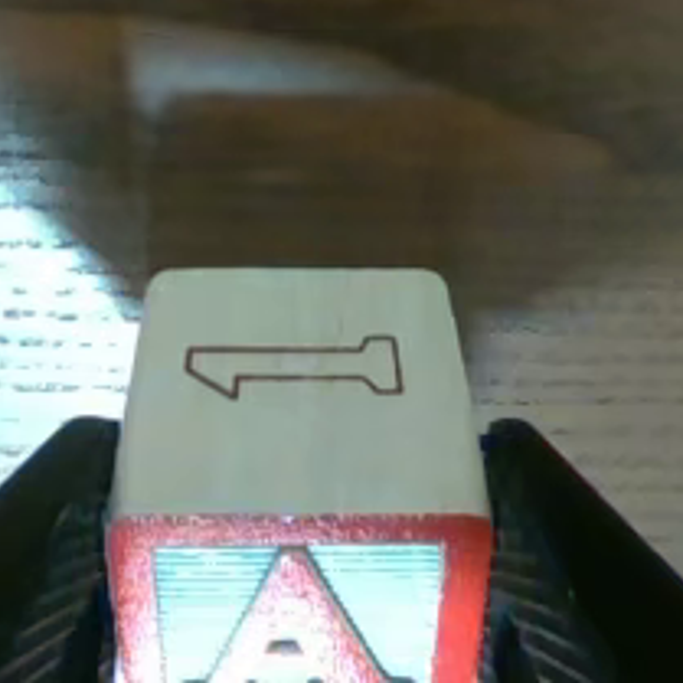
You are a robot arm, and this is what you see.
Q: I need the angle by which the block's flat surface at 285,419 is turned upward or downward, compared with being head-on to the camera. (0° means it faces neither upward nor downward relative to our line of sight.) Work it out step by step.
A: Normal (right, down, forward): x=0.01, y=-0.70, z=-0.71
Result: 41 degrees upward.
